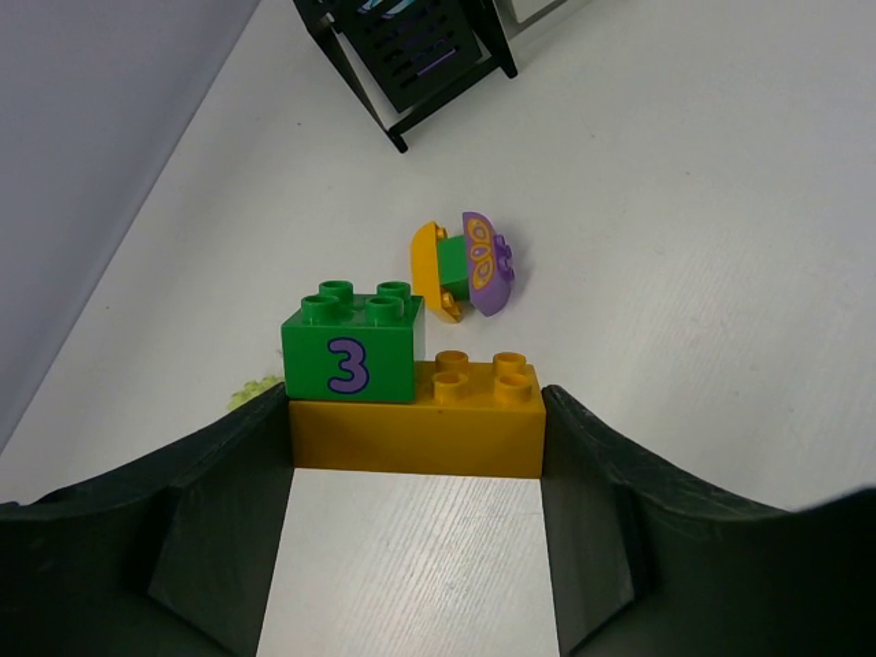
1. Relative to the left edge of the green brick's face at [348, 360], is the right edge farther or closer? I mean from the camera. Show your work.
Normal (right, down, forward): (-0.07, 0.31, -0.95)
Result: closer
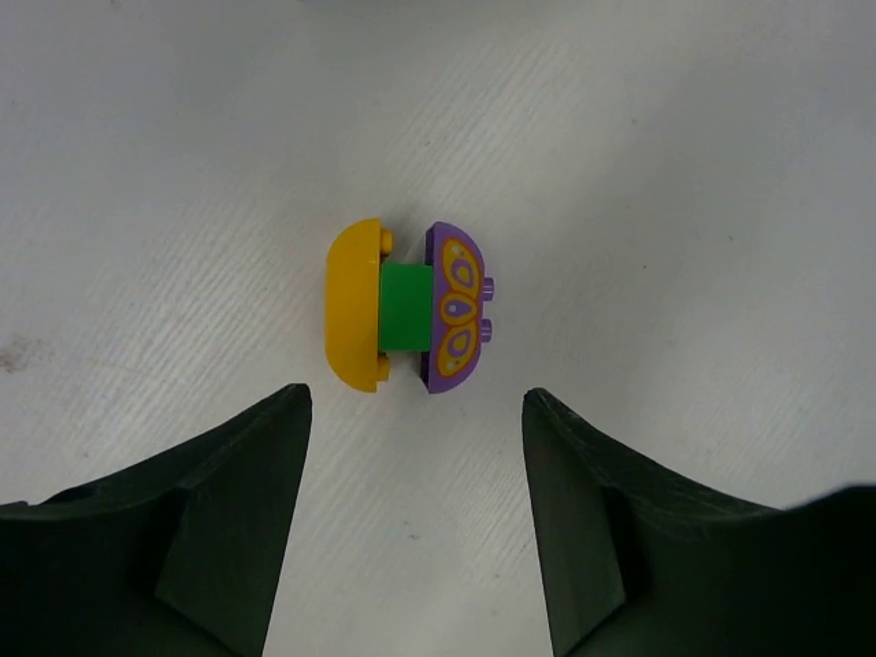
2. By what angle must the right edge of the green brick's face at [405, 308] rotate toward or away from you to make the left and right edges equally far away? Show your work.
Normal (right, down, forward): (0.14, 0.08, -0.99)
Result: turn it 4 degrees toward me
